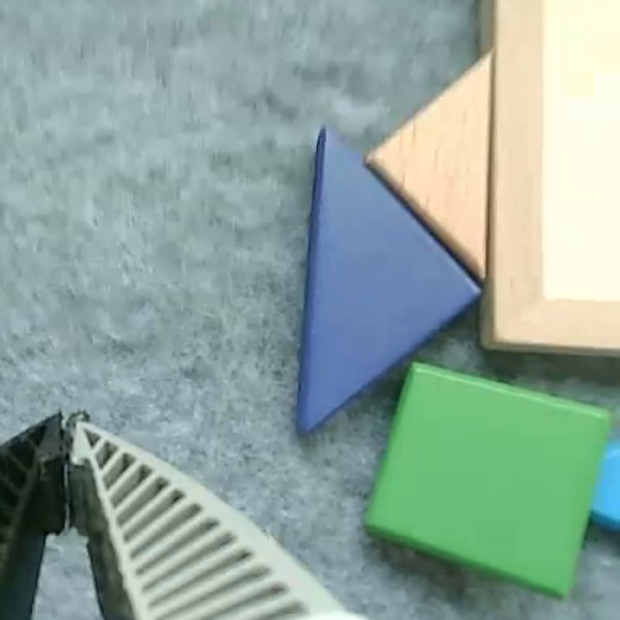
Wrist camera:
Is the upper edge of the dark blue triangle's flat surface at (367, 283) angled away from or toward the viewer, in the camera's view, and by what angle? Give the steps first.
Normal (right, down, forward): [0.13, -0.18, -0.98]
Result: Away by 12°

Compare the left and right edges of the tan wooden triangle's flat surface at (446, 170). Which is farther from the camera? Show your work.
Normal (right, down, forward): [0.15, -0.17, -0.97]
Result: Right

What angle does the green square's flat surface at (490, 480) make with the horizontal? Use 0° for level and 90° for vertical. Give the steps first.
Normal (right, down, forward): [-0.14, -0.30, -0.94]
Up: [0.13, -0.18, -0.97]
Result: 17°

